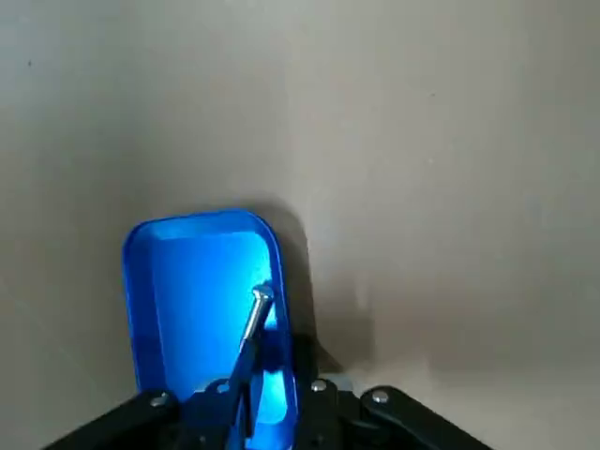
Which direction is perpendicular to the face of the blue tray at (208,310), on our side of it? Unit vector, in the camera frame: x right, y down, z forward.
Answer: (-0.37, 0.05, -0.93)
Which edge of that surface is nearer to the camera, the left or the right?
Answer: right
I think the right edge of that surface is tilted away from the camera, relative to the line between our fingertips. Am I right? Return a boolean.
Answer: false
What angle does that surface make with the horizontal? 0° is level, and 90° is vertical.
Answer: 2°
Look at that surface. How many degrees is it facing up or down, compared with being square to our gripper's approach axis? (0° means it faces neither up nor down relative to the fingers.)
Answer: up by 4°
